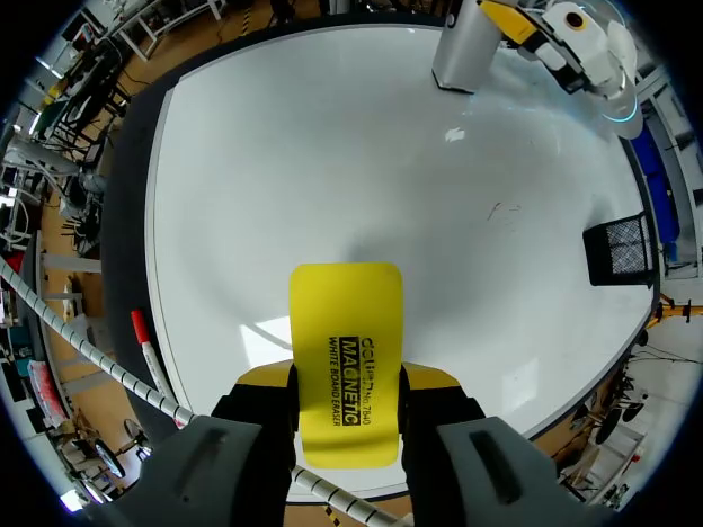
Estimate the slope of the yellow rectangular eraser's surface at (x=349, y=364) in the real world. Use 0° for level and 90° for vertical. 3°
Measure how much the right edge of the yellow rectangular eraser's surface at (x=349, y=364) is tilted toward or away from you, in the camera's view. 1° away
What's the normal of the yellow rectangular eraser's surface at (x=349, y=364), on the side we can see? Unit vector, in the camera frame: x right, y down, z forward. [0.03, -0.12, -0.99]
